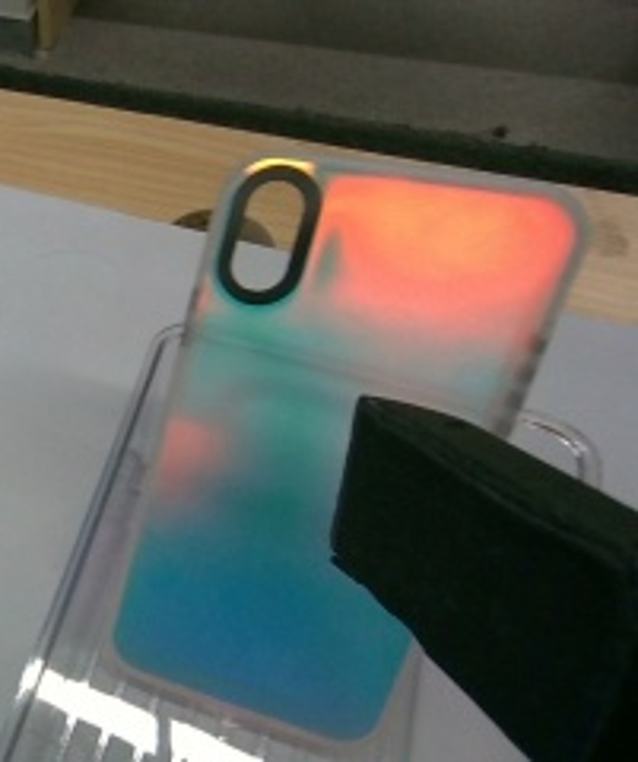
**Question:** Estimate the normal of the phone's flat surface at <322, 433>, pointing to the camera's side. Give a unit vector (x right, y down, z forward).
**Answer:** [0.13, 0.19, -0.97]

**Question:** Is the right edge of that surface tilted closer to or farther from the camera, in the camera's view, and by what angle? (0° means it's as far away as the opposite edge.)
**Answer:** farther from the camera by 7 deg

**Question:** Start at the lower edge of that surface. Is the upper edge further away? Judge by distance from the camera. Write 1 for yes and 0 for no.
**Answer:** 0

